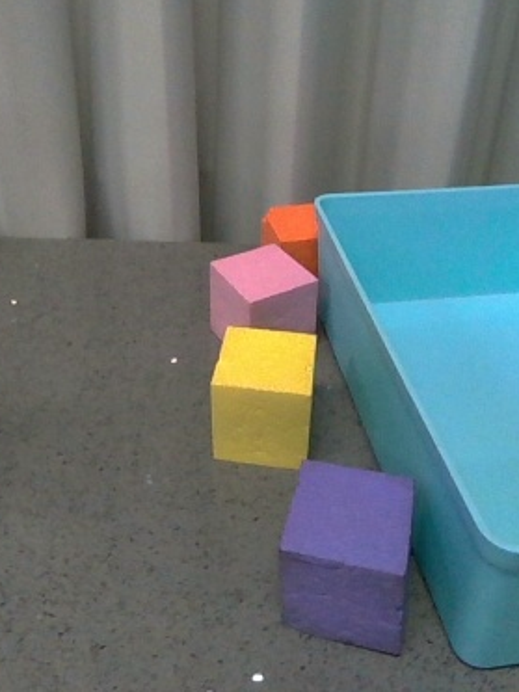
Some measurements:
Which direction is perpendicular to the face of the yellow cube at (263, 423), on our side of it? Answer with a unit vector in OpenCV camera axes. [-0.15, 0.64, -0.75]
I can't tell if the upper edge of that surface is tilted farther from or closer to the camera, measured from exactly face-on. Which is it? closer
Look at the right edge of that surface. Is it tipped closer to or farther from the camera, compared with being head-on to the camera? closer
